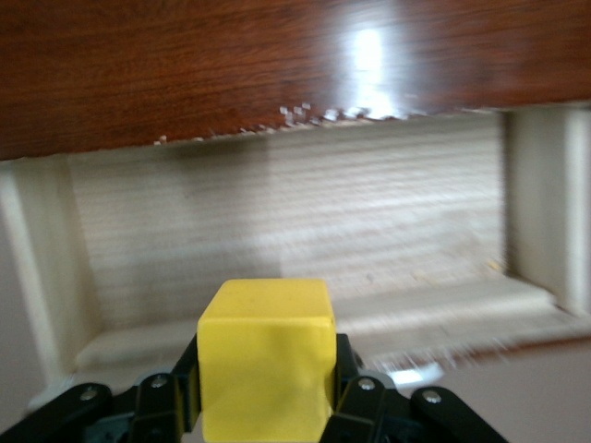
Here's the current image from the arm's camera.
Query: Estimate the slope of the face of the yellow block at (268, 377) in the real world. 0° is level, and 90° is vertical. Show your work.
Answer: Normal (right, down, forward): x=-0.01, y=0.08, z=-1.00
Up: x=0.03, y=0.12, z=-0.99
Result: 4 deg
